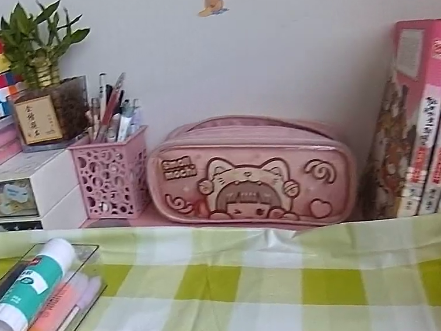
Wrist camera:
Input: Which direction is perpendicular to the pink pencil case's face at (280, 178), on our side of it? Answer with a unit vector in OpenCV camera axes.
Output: x=-0.08, y=0.28, z=-0.96
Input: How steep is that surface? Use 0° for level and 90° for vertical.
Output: 87°
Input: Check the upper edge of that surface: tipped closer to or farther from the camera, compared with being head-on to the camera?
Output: closer
